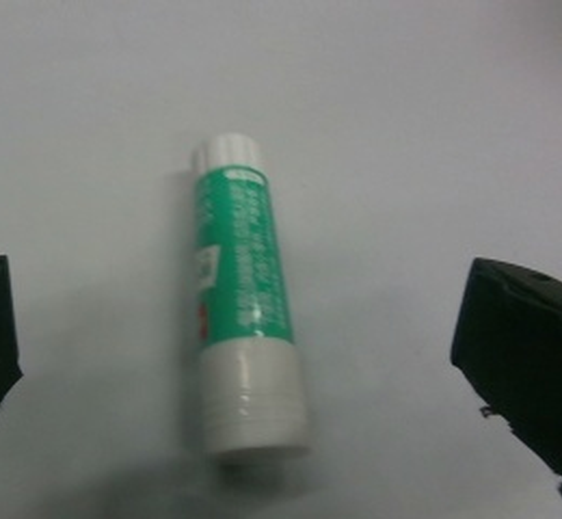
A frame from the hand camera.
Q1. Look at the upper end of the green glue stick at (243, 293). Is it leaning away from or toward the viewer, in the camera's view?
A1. Away.

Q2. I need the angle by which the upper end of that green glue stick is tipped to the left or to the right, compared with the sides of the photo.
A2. Left by 8°.

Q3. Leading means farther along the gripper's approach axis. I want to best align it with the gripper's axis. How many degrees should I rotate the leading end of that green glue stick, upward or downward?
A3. Turn it down by 41°.

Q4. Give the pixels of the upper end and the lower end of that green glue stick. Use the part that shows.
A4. (221, 135) and (265, 459)

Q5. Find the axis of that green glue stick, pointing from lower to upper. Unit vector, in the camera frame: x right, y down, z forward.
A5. (-0.16, -0.85, 0.50)

